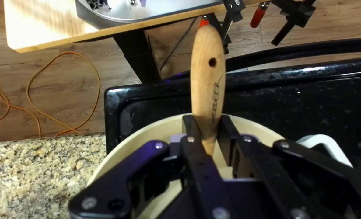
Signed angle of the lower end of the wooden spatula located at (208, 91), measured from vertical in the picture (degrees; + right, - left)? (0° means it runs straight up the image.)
-1
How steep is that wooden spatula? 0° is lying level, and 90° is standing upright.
27 deg.
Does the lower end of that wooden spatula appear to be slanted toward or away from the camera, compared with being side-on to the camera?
Away from the camera.
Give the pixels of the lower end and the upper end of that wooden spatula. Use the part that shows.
(207, 155) and (209, 25)
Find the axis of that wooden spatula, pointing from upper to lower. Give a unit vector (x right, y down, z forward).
[0.03, 0.94, 0.33]
